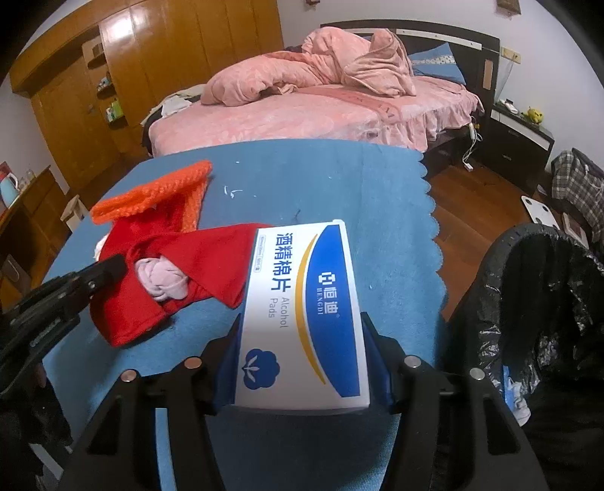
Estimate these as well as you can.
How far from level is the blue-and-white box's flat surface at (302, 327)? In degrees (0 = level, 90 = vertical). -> 3 degrees
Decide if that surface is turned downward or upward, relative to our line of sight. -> Upward
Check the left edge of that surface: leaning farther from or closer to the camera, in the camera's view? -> Farther from the camera
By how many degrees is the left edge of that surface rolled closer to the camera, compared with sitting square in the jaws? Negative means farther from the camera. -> -8
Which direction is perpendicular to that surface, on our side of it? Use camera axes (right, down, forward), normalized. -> (-0.13, -0.69, -0.71)
